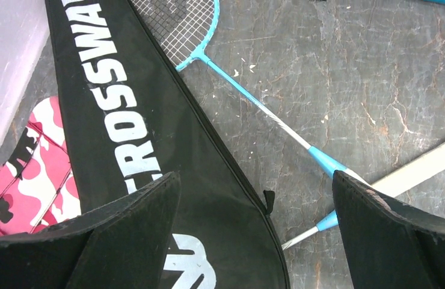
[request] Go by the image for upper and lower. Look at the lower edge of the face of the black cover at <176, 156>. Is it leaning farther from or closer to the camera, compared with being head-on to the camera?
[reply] closer to the camera
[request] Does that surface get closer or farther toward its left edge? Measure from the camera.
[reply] farther
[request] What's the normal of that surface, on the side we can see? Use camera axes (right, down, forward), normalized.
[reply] (-0.10, -0.25, -0.96)
